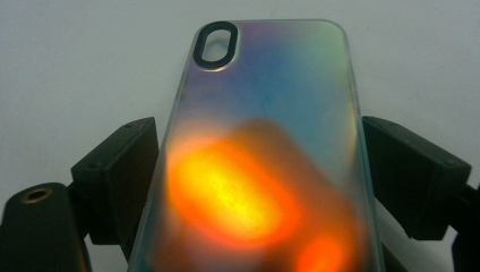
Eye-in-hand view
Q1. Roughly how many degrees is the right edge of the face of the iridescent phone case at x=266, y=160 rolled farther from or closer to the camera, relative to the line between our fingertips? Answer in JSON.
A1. {"direction": "closer", "degrees": 5}

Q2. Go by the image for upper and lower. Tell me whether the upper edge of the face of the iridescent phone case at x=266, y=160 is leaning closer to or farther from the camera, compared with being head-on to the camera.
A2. Farther

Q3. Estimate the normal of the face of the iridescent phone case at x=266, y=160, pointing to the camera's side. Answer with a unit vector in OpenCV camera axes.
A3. x=-0.07, y=-0.47, z=-0.88

